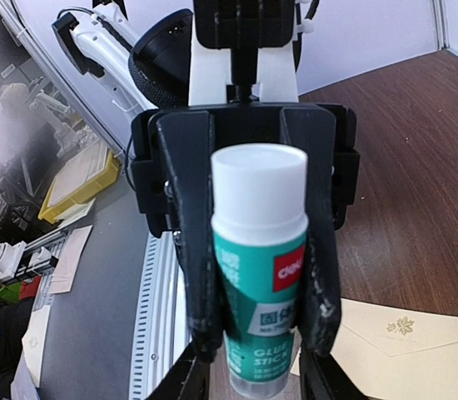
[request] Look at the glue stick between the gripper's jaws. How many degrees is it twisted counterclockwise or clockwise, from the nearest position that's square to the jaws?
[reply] 0°
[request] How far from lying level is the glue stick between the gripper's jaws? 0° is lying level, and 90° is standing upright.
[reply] 55°
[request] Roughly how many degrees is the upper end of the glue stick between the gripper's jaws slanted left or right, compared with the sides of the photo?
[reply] 0°
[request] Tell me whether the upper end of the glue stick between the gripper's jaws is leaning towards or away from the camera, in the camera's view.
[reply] Towards
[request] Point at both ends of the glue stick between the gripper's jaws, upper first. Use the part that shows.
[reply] [258, 144] and [259, 398]
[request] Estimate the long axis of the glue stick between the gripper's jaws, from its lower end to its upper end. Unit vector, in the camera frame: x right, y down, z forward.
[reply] [-0.05, -0.93, -0.36]
